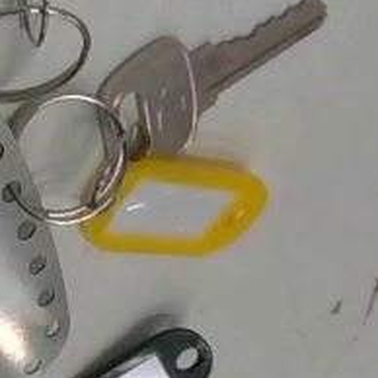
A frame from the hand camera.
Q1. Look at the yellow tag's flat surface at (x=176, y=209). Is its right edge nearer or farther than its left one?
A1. farther

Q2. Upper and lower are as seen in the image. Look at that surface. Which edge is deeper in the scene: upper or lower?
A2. the lower edge

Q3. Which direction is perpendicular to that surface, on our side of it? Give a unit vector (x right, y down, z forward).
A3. [0.63, 0.54, -0.56]

